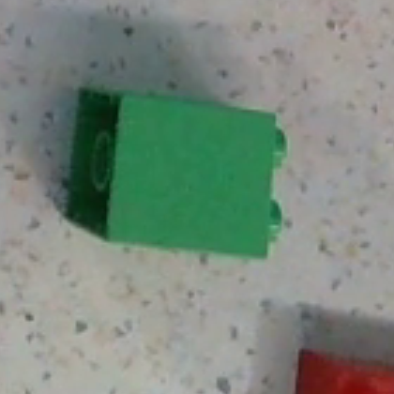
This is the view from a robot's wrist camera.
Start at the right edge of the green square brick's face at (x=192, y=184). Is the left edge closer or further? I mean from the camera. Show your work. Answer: Normal (right, down, forward): (0.37, 0.10, -0.92)
Result: Closer.
